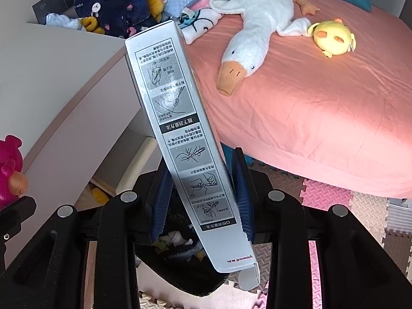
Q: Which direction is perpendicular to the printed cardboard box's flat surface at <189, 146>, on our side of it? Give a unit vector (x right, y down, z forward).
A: x=-0.06, y=0.29, z=-0.95
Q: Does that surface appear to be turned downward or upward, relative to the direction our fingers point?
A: Upward.
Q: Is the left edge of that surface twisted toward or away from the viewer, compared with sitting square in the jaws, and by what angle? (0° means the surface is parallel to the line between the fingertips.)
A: 4° away from the viewer.
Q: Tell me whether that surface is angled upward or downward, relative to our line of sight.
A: Downward.
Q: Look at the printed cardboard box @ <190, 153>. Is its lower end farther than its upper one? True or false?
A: True.
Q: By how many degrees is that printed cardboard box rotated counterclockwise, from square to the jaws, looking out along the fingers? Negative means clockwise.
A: 19
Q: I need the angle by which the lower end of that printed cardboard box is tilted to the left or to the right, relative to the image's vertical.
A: 20° to the right.
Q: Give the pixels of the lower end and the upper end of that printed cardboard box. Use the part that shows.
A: <238, 275> and <149, 26>
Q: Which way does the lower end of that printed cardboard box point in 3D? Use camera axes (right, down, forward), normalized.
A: x=0.31, y=0.91, z=0.26
